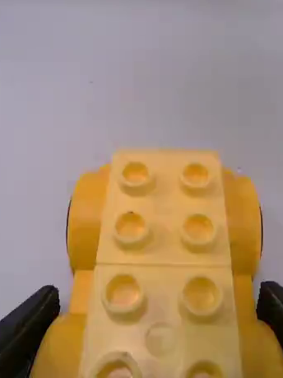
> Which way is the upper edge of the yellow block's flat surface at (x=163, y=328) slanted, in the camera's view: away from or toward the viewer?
away
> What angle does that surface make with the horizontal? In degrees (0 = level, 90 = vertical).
1°
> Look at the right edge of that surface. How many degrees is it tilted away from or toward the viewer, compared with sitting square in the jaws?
away by 3°
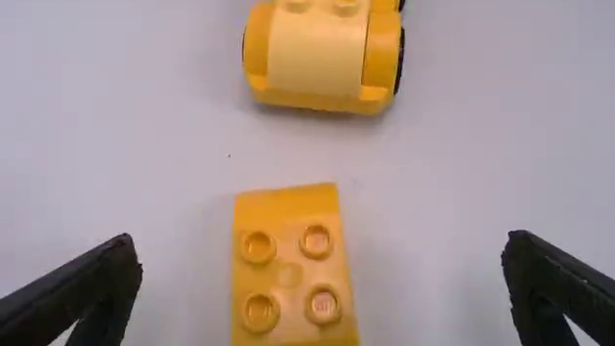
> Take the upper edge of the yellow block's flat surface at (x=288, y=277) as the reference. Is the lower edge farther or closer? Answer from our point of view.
closer
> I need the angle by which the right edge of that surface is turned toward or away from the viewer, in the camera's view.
toward by 7°
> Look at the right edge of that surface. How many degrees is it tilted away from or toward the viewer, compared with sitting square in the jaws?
toward by 2°
